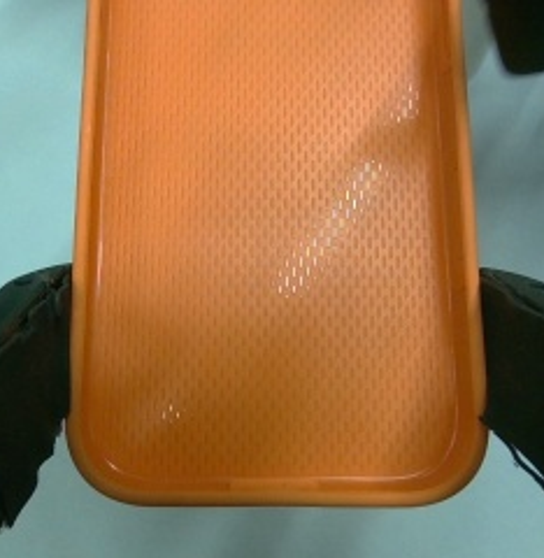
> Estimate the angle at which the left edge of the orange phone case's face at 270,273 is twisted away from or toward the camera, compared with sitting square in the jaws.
1° away from the camera
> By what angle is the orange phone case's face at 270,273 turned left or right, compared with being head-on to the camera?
4° right
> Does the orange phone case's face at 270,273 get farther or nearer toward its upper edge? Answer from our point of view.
farther
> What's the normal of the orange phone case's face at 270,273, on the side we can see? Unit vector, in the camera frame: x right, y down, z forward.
(0.08, -0.14, -0.99)
